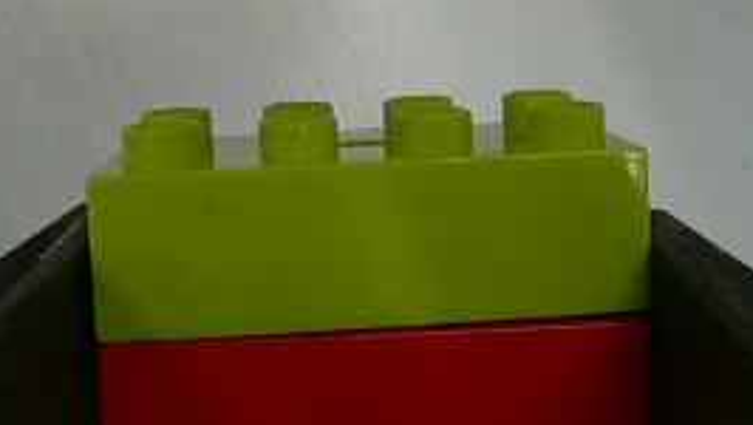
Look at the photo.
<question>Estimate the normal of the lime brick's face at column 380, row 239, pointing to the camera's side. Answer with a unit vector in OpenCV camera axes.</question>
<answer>(0.05, 0.17, -0.98)</answer>
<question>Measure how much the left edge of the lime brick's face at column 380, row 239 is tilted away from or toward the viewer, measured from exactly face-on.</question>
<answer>toward by 3 deg</answer>
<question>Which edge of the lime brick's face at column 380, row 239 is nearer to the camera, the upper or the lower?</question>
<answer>upper</answer>
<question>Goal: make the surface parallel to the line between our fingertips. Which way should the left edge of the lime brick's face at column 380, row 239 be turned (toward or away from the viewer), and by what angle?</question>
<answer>turn it away from the viewer by 4 deg</answer>
